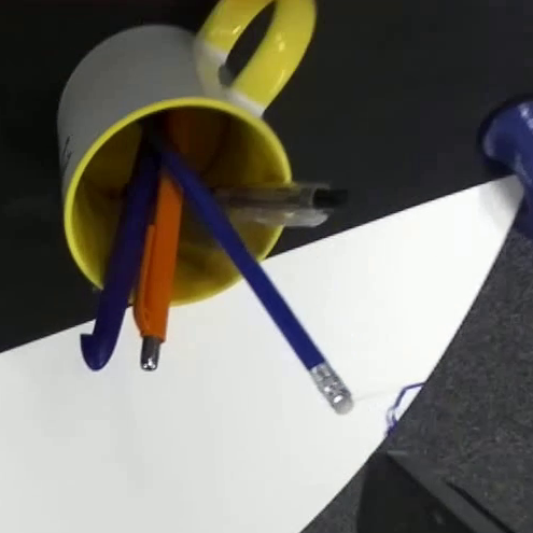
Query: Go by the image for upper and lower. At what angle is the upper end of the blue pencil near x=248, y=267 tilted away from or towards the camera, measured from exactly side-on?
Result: 23 degrees away
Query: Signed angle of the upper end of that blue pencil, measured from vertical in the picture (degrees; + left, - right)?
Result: 35
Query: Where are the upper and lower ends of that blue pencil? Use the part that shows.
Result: x=149, y=125 and x=349, y=410
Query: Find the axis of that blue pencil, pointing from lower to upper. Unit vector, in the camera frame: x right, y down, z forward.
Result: x=-0.53, y=-0.76, z=0.37
